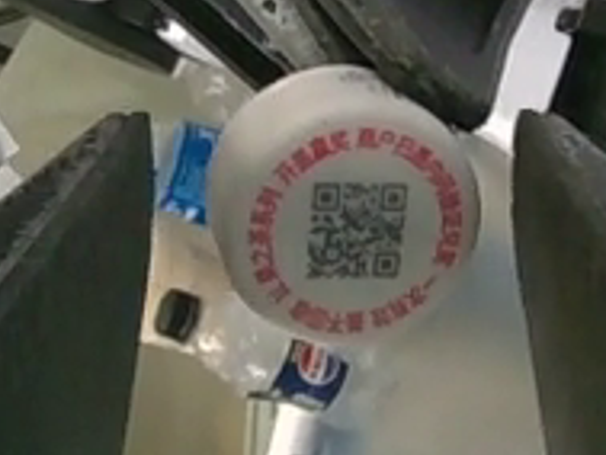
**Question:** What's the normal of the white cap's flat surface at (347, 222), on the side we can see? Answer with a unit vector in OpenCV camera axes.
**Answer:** x=0.18, y=0.45, z=-0.88

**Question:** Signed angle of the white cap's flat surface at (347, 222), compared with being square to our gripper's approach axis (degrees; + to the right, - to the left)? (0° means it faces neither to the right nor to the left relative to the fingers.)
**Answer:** 15

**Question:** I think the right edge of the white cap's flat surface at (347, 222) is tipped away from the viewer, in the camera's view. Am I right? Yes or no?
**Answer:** yes

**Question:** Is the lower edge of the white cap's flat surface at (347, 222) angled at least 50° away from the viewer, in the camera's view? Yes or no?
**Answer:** no

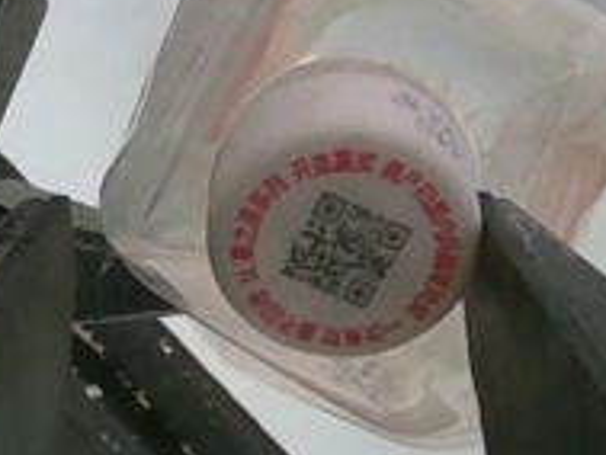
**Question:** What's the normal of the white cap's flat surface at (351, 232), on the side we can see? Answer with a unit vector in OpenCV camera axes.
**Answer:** x=-0.01, y=0.34, z=-0.94

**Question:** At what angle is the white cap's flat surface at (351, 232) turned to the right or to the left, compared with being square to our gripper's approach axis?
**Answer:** to the left by 2°

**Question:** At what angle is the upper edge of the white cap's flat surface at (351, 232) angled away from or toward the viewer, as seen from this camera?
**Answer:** toward the viewer by 20°

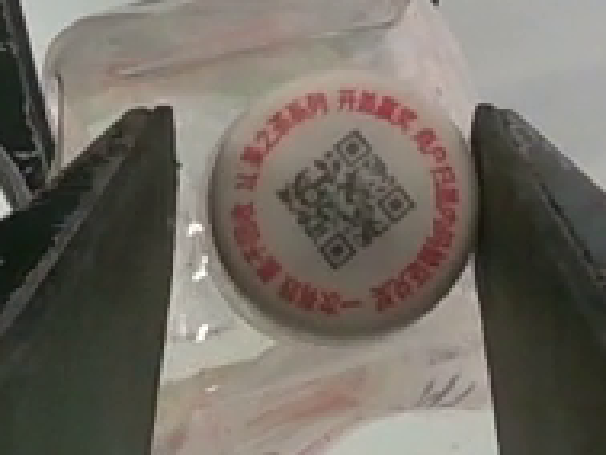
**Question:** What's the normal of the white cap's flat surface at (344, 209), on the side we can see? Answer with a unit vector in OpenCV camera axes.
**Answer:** x=0.15, y=-0.01, z=-0.99

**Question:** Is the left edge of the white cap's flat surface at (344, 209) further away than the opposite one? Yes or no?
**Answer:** no

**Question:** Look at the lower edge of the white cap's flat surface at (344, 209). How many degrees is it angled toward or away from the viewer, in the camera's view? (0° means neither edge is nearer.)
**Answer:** toward the viewer by 1°

